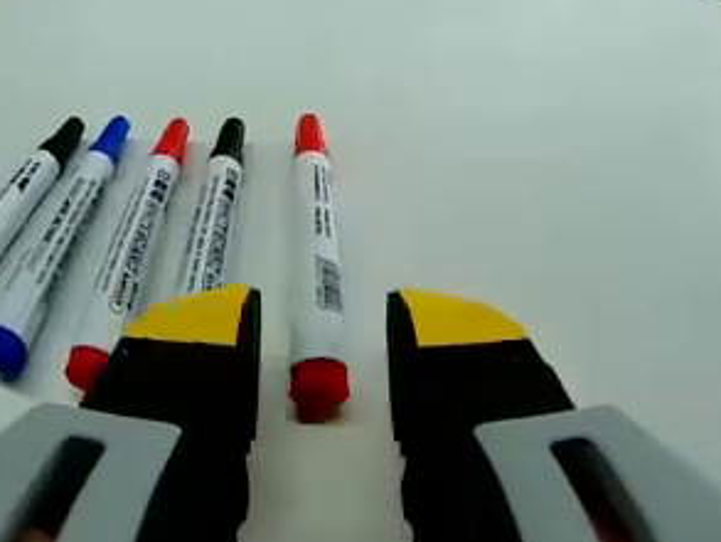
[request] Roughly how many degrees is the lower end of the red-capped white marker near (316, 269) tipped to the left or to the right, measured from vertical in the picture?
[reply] 1 degree right
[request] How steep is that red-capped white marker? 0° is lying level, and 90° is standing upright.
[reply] 1 degree
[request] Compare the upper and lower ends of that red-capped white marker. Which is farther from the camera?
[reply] Upper
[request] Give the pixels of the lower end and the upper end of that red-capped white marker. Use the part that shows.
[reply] (319, 422) and (313, 114)
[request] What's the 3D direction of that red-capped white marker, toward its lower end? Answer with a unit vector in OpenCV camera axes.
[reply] (0.09, 0.72, -0.69)
